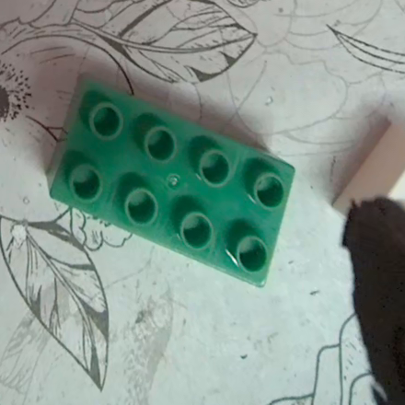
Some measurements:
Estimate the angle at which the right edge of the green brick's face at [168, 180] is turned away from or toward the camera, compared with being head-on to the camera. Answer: Away from the camera by 14 degrees.
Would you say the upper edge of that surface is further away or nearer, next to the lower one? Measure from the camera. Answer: Nearer.
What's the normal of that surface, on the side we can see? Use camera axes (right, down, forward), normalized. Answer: (0.28, 0.24, -0.93)
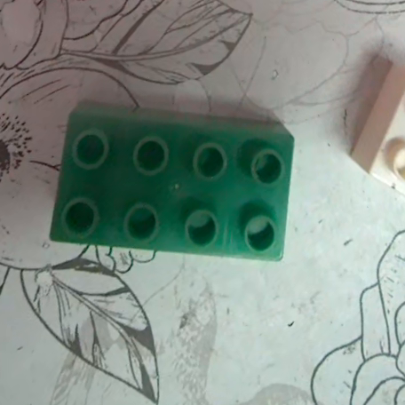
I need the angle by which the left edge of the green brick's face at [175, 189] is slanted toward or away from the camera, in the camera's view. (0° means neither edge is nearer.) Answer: Toward the camera by 1 degree.
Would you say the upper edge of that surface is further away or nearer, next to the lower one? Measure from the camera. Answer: Nearer.
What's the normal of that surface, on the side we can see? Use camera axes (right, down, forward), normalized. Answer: (0.06, 0.32, -0.95)
